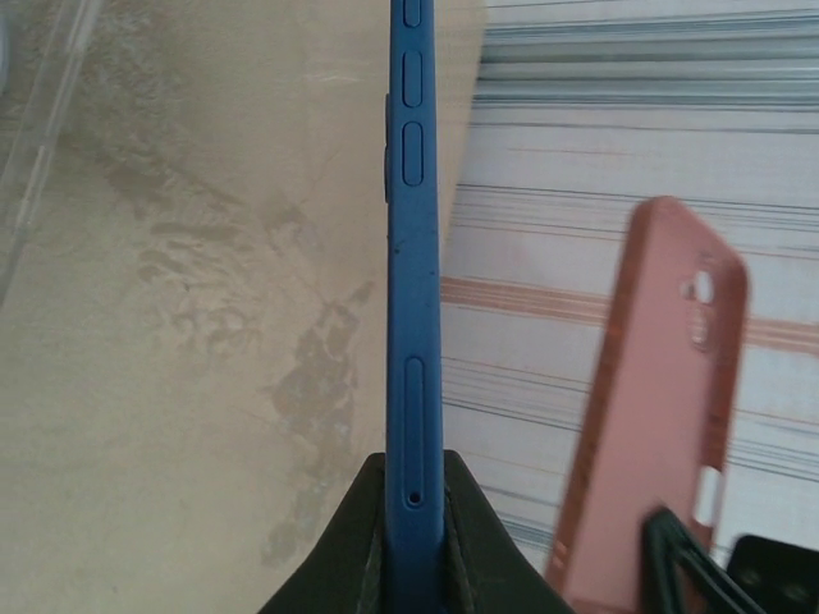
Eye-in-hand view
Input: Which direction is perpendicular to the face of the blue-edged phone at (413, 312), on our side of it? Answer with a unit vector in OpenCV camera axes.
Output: (0.04, -0.23, -0.97)
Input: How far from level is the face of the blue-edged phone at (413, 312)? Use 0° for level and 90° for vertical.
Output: 71°
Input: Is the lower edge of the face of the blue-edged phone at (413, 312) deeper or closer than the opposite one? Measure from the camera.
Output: closer
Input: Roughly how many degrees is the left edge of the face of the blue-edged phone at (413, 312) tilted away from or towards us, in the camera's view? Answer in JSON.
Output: {"direction": "towards", "degrees": 3}
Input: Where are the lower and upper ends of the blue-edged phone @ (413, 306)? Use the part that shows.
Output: (417, 613) and (410, 0)
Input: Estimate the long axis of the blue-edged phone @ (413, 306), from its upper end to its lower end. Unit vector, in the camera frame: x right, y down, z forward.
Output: (0.01, 0.97, -0.22)
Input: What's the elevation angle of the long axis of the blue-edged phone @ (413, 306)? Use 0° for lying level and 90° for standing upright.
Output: 13°
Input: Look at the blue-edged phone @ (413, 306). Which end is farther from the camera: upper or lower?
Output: upper
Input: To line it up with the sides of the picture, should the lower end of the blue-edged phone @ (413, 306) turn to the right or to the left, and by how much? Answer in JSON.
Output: {"turn": "left", "degrees": 1}
